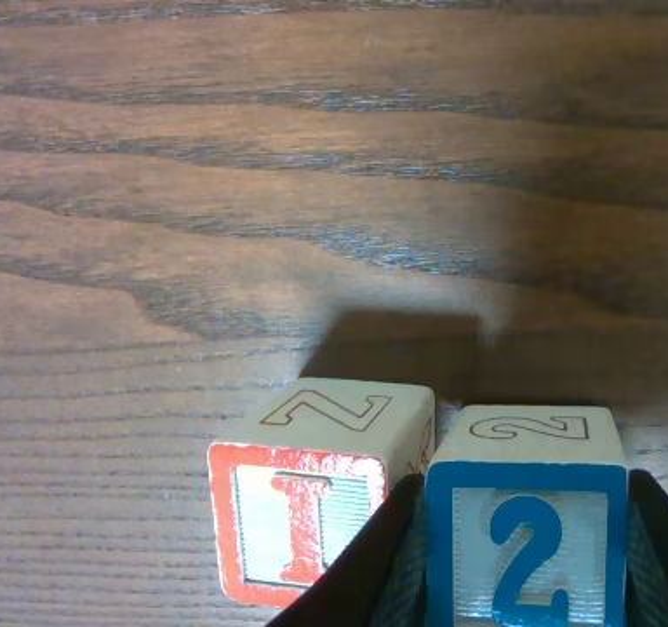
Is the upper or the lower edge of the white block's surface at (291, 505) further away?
lower

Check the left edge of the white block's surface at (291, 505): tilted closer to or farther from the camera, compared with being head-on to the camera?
farther

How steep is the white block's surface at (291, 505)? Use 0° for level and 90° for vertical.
2 deg

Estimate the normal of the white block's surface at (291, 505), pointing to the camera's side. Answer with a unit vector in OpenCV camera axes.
(-0.40, 0.19, -0.90)

